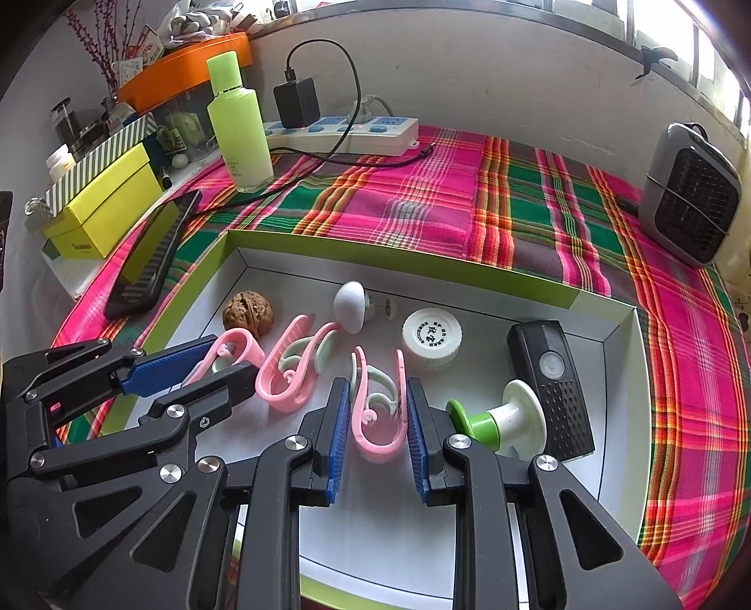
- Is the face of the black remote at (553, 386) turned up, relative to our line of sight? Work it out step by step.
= Normal (right, down, forward): (-0.11, -0.59, -0.80)
Result: yes
